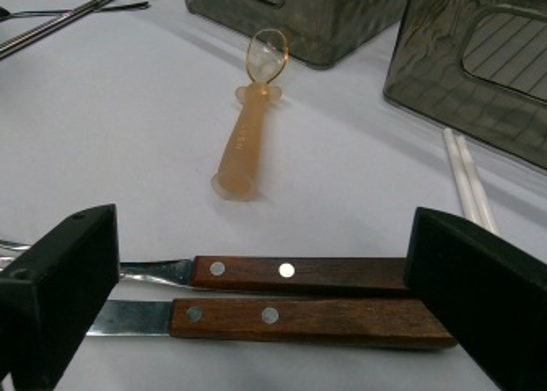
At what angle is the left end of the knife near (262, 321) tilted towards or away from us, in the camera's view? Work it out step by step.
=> Ends: left (90, 317); right (452, 323)
Axis, right to left (right, down, forward): x=-1.00, y=0.03, z=0.00
Result: Away by 3 degrees.
